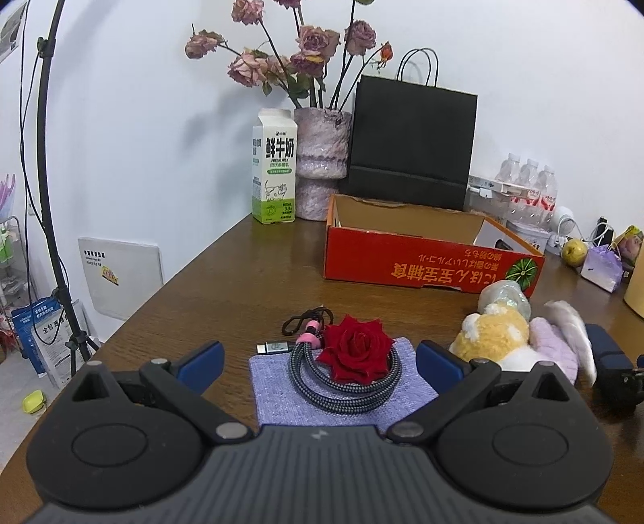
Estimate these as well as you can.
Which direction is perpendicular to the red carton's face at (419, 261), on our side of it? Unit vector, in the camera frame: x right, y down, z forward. (-0.07, 0.43, -0.90)
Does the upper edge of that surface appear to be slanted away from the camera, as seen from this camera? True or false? false
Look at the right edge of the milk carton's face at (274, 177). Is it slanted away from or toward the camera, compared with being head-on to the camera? away
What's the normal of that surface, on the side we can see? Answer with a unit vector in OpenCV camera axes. (0.47, 0.37, -0.80)
